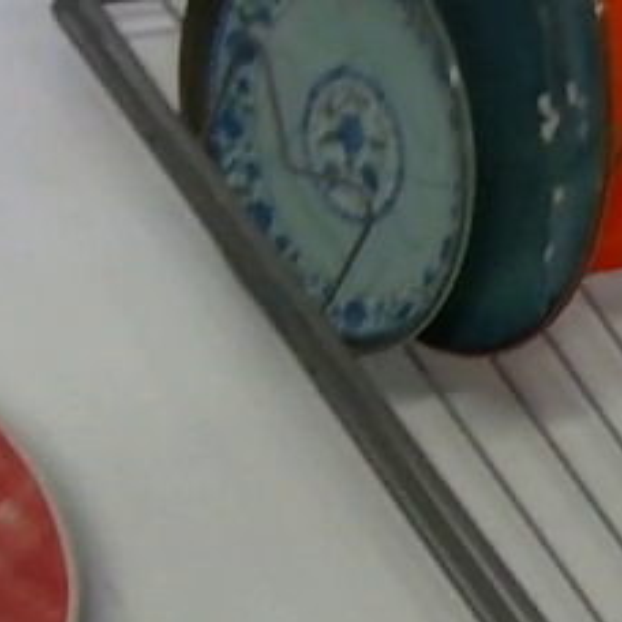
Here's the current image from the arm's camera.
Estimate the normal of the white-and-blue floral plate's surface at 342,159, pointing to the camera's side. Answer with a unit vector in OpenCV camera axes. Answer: x=-0.71, y=0.16, z=-0.68
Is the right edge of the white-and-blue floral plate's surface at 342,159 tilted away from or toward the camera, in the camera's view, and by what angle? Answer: 44 degrees toward
